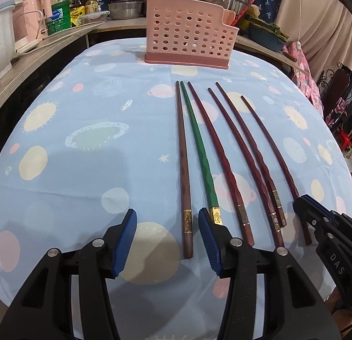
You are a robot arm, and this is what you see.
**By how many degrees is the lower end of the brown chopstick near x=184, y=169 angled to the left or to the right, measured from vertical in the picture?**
4 degrees to the right

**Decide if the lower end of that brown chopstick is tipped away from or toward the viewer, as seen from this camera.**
Toward the viewer

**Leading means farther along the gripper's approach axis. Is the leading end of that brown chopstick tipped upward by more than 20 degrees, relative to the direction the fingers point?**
Yes

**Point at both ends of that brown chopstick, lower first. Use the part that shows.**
x=187, y=258 and x=177, y=81

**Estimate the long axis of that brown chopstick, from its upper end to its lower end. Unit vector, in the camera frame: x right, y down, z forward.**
(0.03, 0.87, -0.50)

